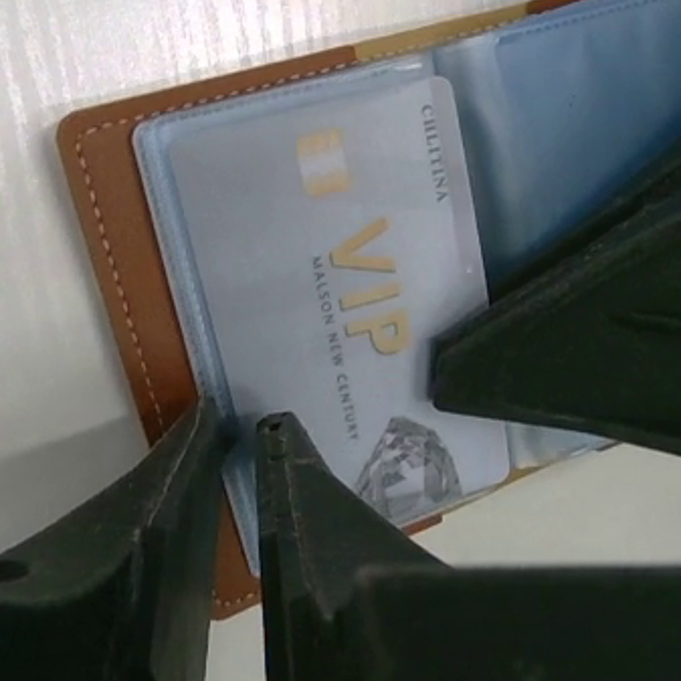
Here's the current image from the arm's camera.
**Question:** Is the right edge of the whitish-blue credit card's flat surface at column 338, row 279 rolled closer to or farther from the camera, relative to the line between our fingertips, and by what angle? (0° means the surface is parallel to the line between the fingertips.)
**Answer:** Farther by 15°.

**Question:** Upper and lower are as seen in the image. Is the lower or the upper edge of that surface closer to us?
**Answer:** Upper.

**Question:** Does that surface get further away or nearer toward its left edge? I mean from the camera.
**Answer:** Nearer.

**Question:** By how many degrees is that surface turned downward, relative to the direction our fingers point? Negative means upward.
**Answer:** -33

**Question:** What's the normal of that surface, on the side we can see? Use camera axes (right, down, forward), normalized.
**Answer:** [0.33, 0.29, -0.90]

